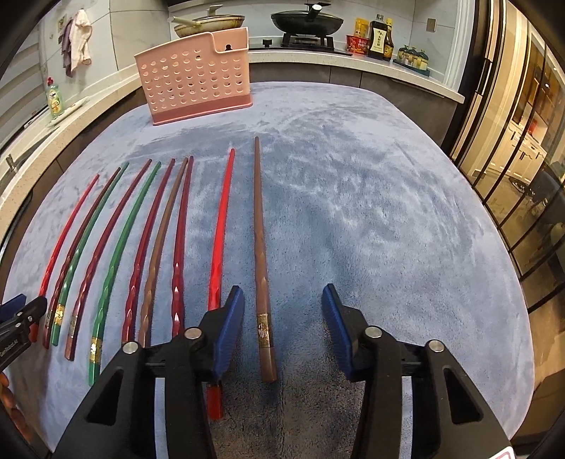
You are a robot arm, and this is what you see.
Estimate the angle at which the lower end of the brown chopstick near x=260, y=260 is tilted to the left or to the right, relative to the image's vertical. 3° right
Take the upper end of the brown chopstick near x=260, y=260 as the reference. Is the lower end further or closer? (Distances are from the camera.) Closer
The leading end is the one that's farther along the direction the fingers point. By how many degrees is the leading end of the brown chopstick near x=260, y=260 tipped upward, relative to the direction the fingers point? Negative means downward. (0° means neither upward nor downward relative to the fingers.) 39
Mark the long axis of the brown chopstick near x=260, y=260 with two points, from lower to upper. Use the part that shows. x=269, y=382 and x=257, y=136
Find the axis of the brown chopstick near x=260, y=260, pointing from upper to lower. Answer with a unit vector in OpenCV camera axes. (0.10, 0.78, -0.62)
